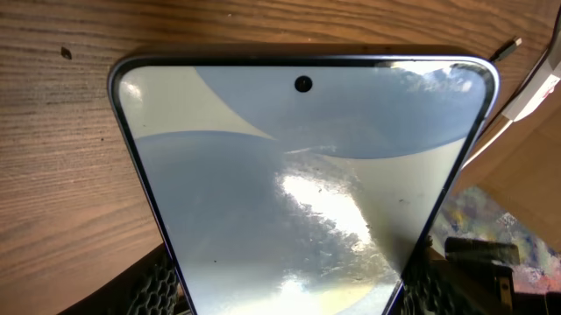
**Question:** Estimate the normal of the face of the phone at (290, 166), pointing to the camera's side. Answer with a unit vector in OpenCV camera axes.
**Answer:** (0.00, 0.58, -0.82)

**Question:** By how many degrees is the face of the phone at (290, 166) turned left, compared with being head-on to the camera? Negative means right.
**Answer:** -2

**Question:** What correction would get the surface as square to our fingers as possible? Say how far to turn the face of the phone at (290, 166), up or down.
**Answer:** turn it 9° up

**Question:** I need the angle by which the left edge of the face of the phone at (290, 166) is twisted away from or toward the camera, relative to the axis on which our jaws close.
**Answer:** 0°

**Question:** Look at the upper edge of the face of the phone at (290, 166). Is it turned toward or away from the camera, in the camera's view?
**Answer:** toward

